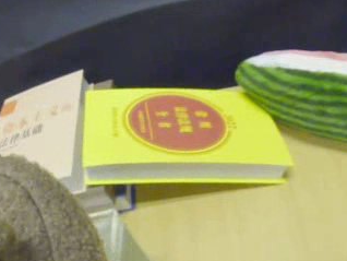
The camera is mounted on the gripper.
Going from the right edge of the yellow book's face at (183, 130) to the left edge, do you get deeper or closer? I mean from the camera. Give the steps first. Normal (right, down, forward): [0.10, -0.77, -0.63]
Result: Closer
